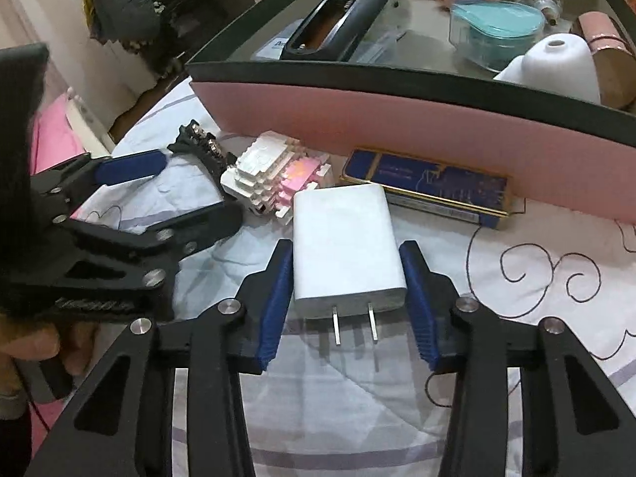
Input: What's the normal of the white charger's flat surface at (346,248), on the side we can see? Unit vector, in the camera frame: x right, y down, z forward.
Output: (-0.13, -0.53, -0.84)
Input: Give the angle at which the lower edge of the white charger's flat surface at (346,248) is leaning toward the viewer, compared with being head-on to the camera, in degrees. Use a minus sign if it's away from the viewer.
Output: 30
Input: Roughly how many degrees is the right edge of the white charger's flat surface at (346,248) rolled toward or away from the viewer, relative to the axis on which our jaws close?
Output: 4 degrees toward the viewer
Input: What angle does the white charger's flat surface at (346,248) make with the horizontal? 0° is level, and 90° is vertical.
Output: 11 degrees
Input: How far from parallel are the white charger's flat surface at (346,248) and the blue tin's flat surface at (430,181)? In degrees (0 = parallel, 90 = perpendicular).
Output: 14 degrees
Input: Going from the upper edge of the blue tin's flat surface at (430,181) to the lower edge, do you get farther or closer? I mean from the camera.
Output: closer
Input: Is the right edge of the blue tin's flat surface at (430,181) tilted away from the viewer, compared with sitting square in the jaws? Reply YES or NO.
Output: NO
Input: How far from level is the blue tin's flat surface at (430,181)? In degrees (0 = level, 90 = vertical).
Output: 3 degrees
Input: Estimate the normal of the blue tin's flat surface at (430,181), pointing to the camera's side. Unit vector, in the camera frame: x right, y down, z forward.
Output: (-0.33, -0.37, -0.87)
